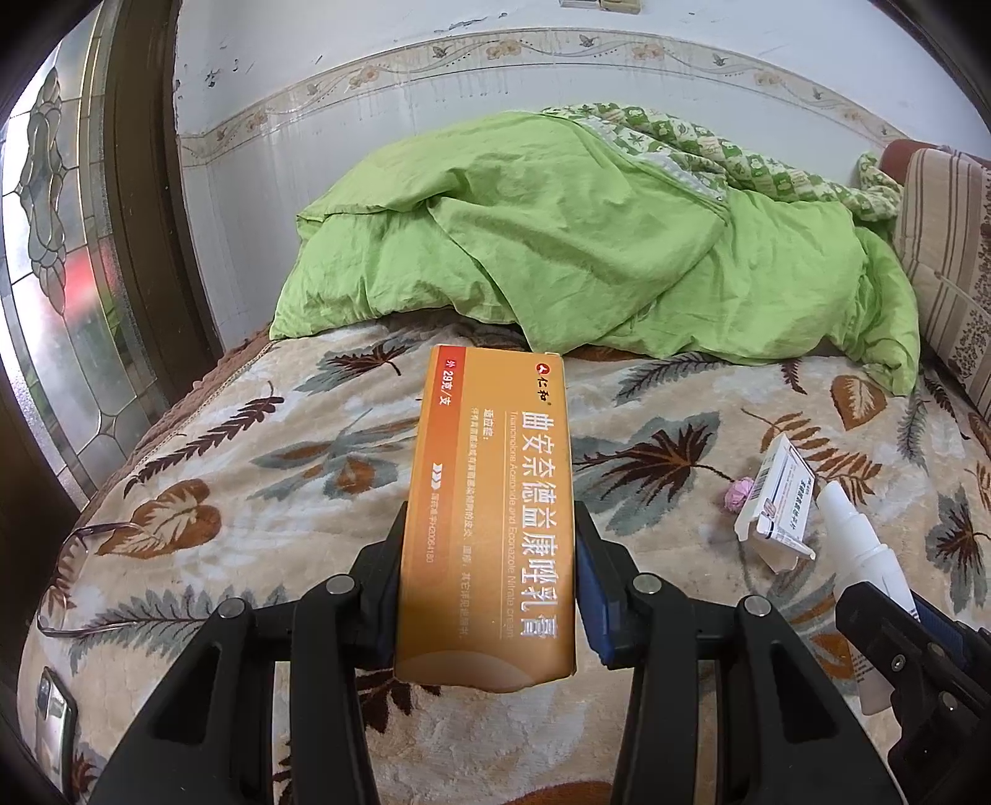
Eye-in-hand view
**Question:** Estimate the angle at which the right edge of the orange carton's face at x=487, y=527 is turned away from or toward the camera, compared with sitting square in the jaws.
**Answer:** away from the camera by 8 degrees

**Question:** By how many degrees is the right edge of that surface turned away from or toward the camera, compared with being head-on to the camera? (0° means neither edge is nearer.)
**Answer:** away from the camera by 8 degrees

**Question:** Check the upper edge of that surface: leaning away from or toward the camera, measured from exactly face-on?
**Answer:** away from the camera

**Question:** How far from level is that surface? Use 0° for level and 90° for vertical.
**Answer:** 27 degrees

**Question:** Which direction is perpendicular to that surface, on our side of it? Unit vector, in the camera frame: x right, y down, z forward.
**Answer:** (0.15, -0.54, -0.83)

